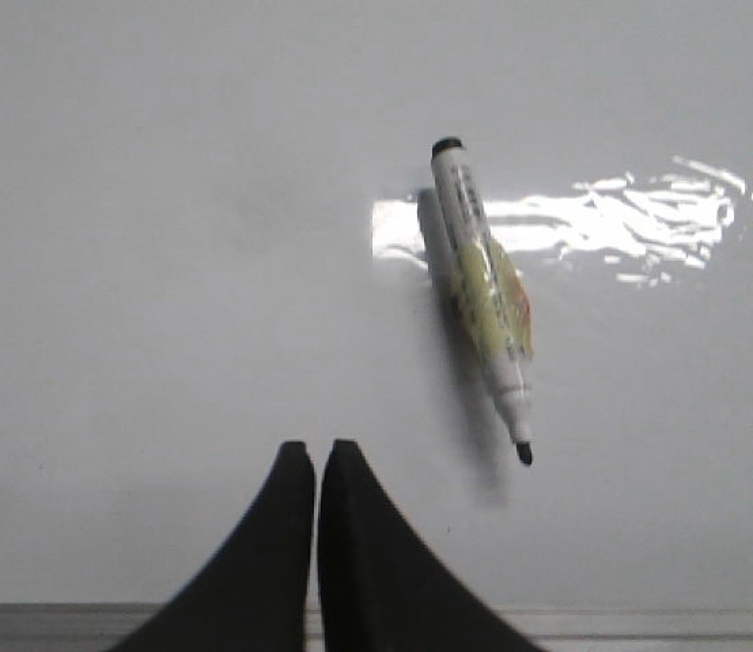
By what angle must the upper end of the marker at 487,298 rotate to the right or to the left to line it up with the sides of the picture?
Turn it right by 15°.
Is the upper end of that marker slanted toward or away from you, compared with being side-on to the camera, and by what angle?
Away by 17°.
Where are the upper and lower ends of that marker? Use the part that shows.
445,138 and 532,464
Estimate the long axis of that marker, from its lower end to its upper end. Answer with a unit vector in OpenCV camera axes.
(-0.19, -0.94, 0.27)
